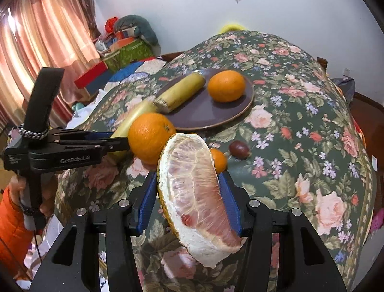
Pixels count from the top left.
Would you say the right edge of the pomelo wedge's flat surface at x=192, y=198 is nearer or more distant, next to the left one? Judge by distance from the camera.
more distant
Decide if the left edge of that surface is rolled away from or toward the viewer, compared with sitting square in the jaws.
toward the viewer
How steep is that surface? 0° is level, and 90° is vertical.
25 degrees
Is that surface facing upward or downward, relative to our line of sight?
upward
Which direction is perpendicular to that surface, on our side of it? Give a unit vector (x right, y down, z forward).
[0.24, -0.61, -0.75]
